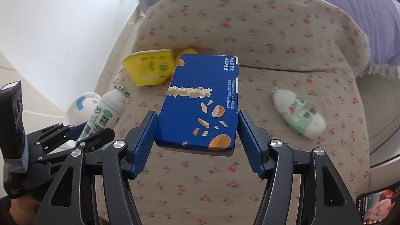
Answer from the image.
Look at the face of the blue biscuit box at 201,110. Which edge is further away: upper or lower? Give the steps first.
Normal (right, down, forward): x=-0.10, y=-0.46, z=-0.88
Result: Upper
